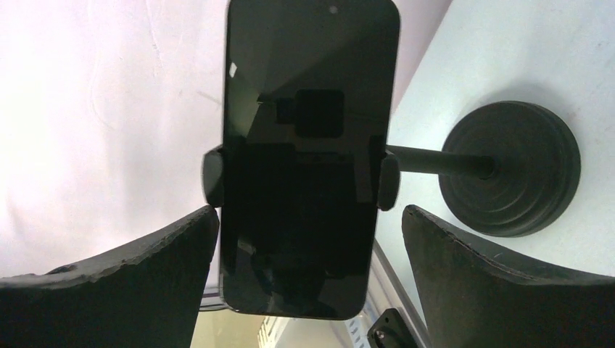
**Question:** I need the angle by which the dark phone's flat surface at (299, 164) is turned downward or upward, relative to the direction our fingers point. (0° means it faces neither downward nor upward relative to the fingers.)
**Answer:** 39 deg upward

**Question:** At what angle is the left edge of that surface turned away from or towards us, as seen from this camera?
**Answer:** 0 deg

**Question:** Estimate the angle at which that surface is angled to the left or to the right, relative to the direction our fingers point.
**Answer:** 3 deg to the right

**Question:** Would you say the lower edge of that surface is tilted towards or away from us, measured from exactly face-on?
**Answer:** away from us

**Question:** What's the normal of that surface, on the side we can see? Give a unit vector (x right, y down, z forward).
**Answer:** [0.02, 0.21, -0.98]

